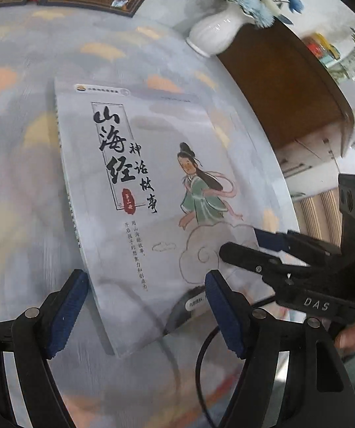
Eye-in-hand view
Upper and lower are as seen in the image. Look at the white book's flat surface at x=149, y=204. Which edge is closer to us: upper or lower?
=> The lower edge.
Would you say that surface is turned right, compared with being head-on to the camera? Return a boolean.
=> True
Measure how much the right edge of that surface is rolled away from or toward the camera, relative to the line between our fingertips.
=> Away from the camera by 27°.
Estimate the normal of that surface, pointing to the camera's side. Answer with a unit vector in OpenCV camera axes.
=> x=0.60, y=-0.27, z=-0.75
